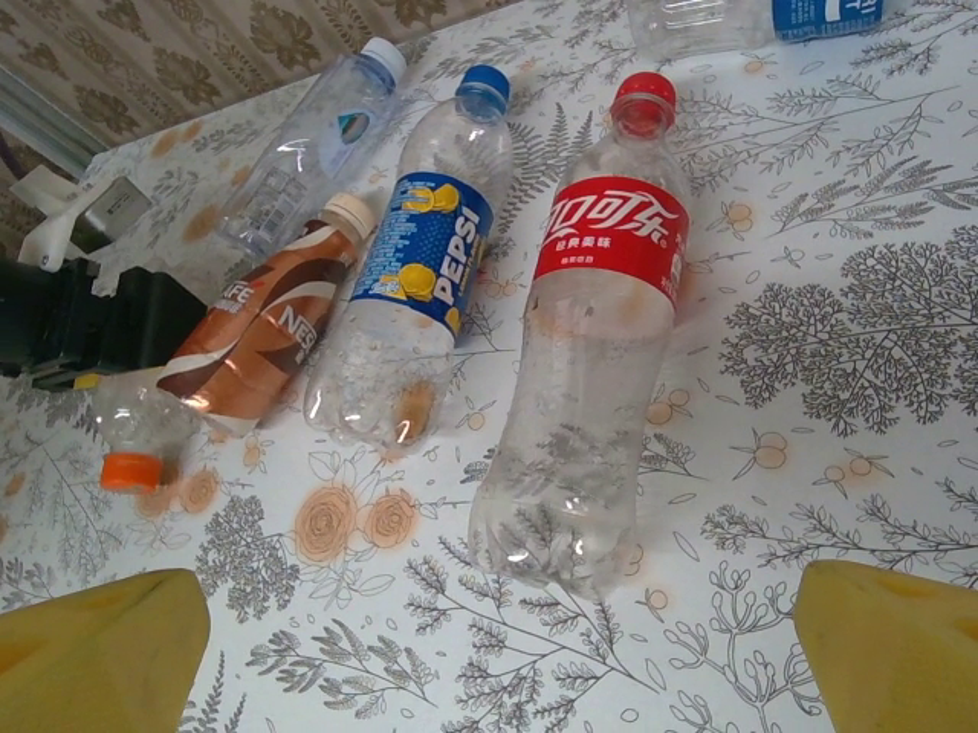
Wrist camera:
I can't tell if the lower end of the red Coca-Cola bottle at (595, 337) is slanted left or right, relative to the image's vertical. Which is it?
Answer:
Left.
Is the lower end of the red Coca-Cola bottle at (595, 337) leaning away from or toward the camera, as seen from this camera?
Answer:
Toward.
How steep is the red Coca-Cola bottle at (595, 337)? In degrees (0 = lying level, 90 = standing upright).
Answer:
6°.
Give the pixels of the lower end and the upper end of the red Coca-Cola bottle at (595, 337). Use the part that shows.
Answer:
(551, 588) and (641, 72)
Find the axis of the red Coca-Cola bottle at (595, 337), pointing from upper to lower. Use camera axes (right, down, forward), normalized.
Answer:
(-0.21, 0.94, -0.25)
